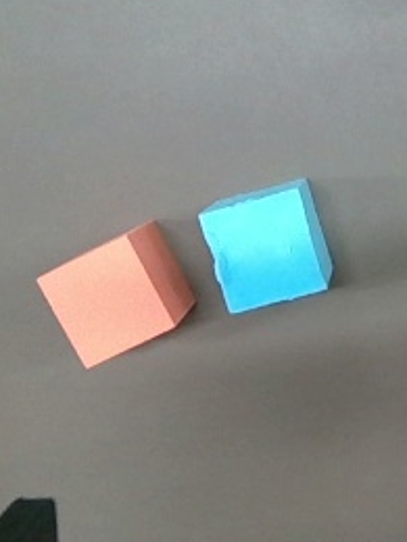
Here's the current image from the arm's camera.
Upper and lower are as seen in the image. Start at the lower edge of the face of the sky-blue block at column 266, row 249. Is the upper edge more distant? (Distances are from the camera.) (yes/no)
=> no
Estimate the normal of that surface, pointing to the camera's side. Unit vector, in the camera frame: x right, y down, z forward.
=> (-0.17, 0.24, -0.96)
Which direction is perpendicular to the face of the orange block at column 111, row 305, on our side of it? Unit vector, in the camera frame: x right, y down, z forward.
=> (-0.16, 0.22, -0.96)
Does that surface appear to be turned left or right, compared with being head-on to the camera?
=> left
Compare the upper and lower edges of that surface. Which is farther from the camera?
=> the lower edge
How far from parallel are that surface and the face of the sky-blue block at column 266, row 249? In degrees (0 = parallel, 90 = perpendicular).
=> 2 deg
